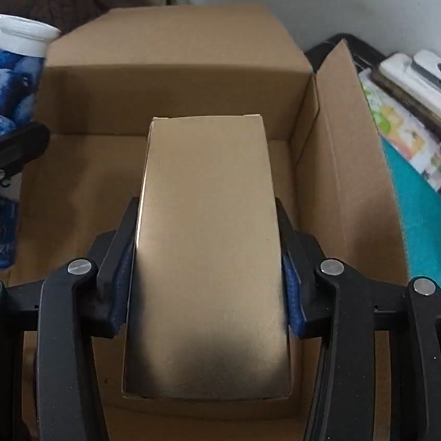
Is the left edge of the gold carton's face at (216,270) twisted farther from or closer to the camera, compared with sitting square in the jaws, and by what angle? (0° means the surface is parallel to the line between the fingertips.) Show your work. Normal (right, down, forward): [-0.02, -0.28, -0.96]
Line between the fingertips: [1.00, 0.00, 0.04]
Result: farther by 3°
